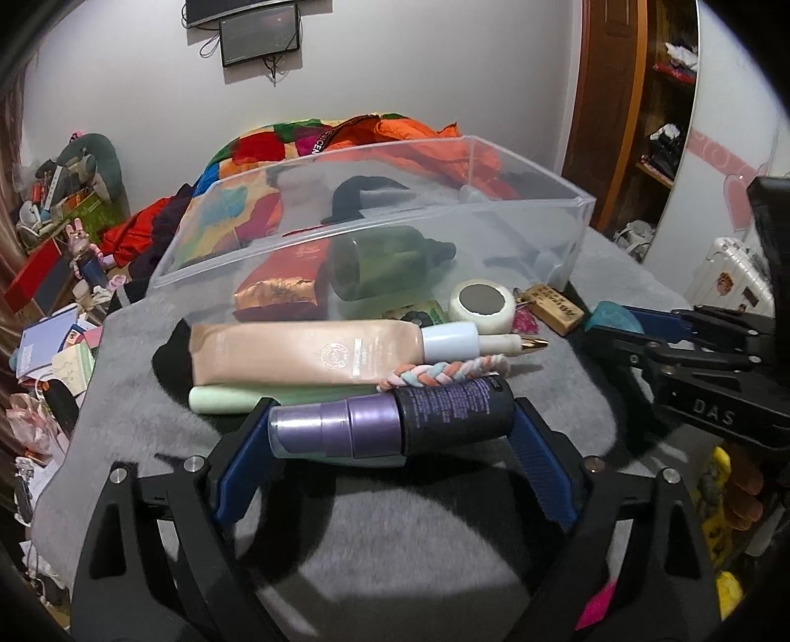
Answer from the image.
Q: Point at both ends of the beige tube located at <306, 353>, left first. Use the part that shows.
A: <190, 356> and <423, 347>
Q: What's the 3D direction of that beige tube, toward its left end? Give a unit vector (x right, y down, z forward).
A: x=-0.99, y=0.07, z=0.09
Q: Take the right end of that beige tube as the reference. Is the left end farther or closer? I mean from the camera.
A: farther
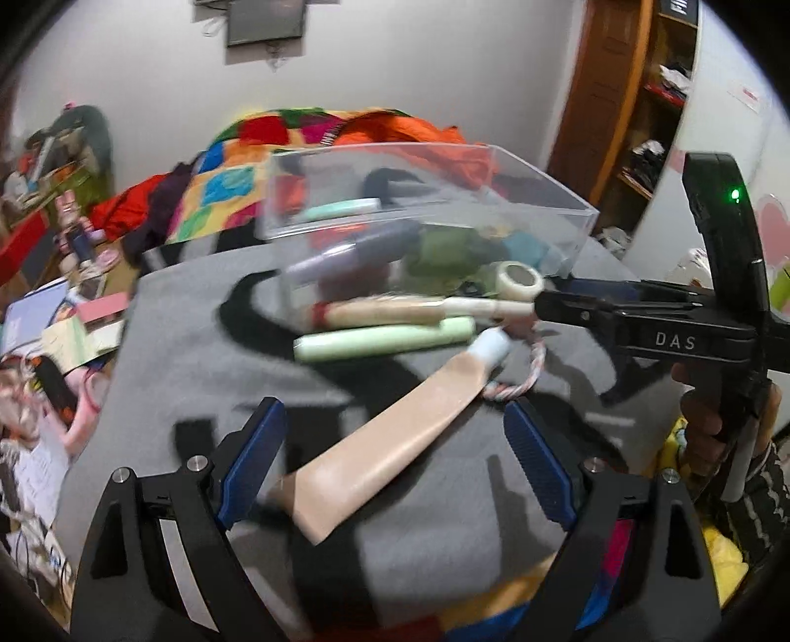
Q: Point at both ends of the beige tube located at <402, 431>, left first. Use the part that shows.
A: <289, 516> and <506, 335>
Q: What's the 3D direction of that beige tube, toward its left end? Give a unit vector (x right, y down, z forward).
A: x=-0.73, y=0.48, z=-0.48
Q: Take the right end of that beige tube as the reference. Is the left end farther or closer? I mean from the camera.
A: closer
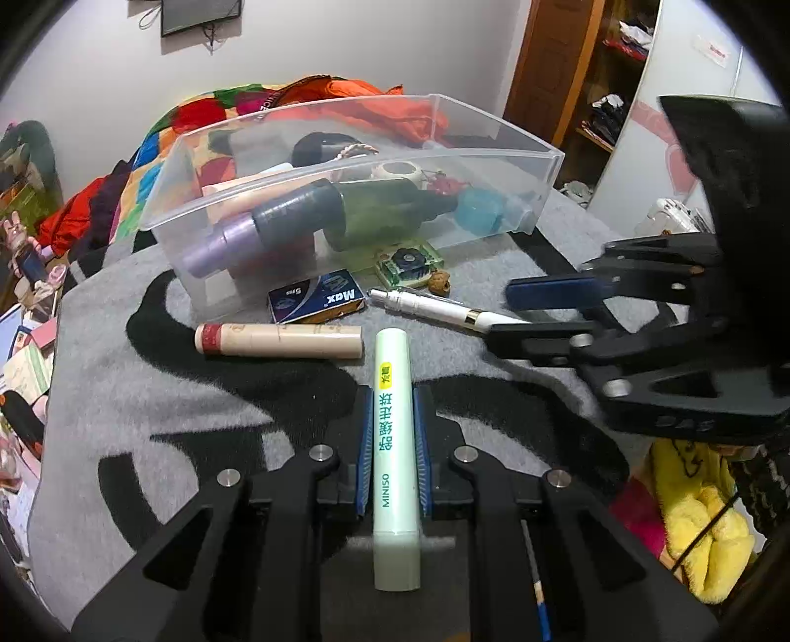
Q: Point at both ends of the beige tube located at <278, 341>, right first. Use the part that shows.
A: <363, 344> and <194, 337>
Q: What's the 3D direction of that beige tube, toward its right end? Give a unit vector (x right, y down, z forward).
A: x=0.99, y=0.03, z=0.14
